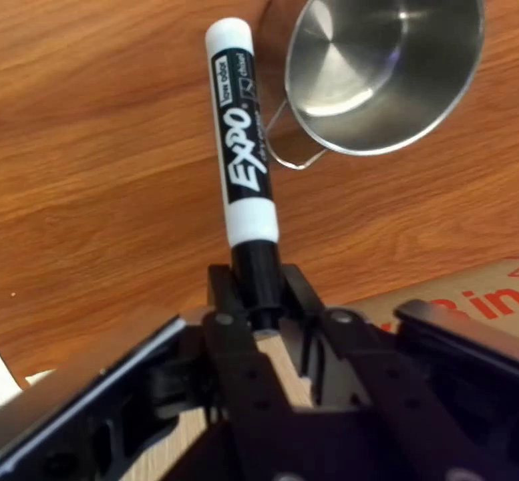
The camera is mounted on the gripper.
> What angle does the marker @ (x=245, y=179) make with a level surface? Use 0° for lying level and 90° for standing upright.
48°
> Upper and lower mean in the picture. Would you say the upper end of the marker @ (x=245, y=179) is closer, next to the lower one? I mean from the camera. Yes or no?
No
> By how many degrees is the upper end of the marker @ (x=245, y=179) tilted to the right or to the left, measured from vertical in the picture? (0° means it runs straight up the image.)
Left by 7°
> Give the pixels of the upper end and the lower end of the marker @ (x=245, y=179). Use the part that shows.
(x=225, y=18) and (x=264, y=329)
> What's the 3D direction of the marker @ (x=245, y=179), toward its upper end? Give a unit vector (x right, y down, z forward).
[-0.12, -0.94, 0.33]
